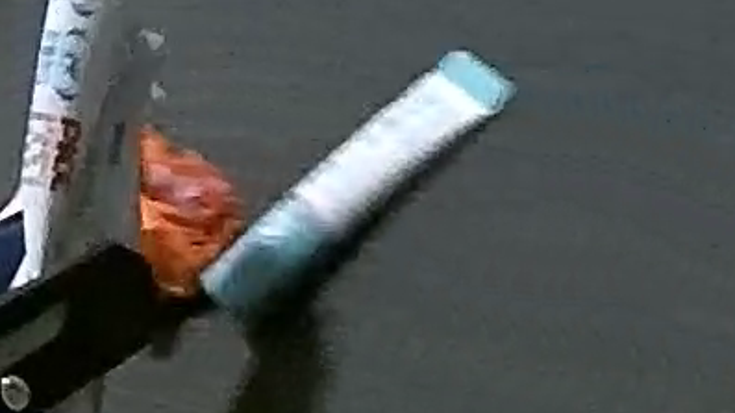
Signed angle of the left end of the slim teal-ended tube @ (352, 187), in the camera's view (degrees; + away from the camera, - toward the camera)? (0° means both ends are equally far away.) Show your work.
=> Ends: left (217, 314); right (495, 62)
Axis, right to left (right, down, forward): (-0.75, 0.64, -0.19)
Result: -11
